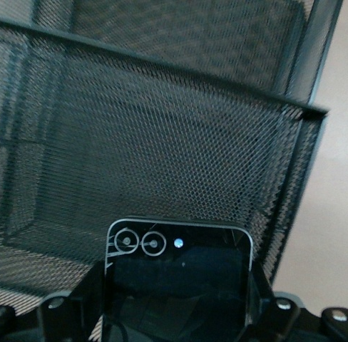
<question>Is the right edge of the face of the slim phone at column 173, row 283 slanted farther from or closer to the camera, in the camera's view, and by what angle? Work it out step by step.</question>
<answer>Normal (right, down, forward): x=-0.04, y=0.00, z=-1.00
Result: 2 degrees closer to the camera</answer>
